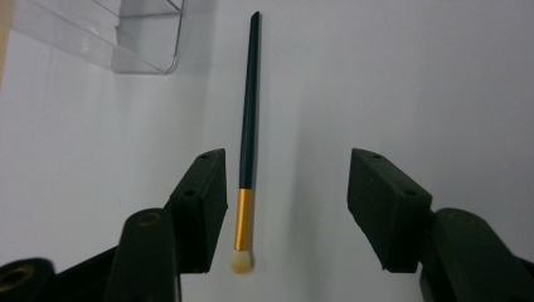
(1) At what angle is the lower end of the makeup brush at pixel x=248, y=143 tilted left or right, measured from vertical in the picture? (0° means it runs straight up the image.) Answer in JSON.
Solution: {"direction": "left", "degrees": 3}
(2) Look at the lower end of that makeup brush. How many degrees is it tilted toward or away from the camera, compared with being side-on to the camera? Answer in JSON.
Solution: {"direction": "toward", "degrees": 6}
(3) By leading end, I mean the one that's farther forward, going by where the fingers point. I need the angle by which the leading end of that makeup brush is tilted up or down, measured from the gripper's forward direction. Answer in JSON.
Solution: {"direction": "up", "degrees": 68}
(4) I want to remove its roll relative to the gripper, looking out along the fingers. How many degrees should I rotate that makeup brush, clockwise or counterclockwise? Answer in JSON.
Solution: {"turn": "counterclockwise", "degrees": 3}
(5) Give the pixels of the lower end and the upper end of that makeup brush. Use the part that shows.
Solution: x=241, y=272 and x=256, y=11
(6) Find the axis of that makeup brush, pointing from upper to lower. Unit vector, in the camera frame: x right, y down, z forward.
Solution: x=-0.05, y=1.00, z=-0.06
